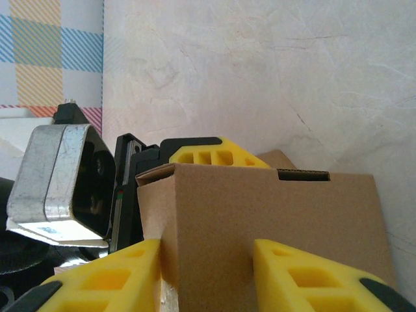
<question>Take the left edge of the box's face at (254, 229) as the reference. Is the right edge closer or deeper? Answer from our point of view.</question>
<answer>deeper</answer>
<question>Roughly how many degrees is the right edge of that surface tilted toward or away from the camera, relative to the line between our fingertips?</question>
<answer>away by 34 deg</answer>
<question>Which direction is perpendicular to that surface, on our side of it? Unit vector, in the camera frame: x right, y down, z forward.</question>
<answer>[0.55, -0.19, -0.81]</answer>
